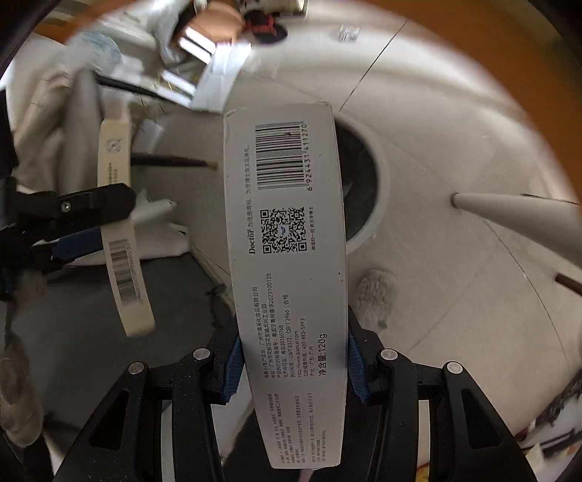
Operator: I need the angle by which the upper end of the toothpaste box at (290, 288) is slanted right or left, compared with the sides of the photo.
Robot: 4° left
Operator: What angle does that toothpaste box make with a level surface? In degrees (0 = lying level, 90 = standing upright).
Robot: 12°
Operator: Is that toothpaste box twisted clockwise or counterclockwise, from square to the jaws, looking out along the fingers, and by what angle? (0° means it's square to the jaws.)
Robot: 4° counterclockwise
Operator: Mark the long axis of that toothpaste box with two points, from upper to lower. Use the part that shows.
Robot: (278, 104) and (305, 469)
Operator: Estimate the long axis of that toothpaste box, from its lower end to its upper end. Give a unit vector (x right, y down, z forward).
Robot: (-0.07, -1.00, -0.02)
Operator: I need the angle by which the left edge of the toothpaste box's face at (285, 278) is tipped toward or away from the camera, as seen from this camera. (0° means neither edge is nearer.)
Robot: 2° away
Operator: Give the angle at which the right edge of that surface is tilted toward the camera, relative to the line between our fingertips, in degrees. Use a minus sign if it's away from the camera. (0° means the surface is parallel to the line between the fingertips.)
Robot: -1
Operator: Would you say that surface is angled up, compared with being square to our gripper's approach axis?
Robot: Yes
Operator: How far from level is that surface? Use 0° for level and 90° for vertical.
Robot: 22°
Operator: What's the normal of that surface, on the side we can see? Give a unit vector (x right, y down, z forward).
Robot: (0.00, 0.02, -1.00)
